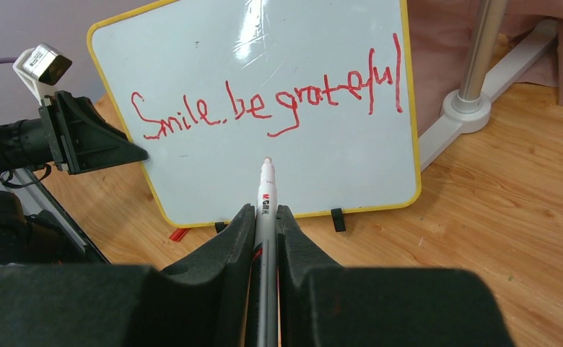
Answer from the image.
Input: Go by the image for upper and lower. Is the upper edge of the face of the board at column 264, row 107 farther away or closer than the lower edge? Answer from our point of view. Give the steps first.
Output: Normal (right, down, forward): (-0.22, 0.41, -0.89)
Result: Closer.
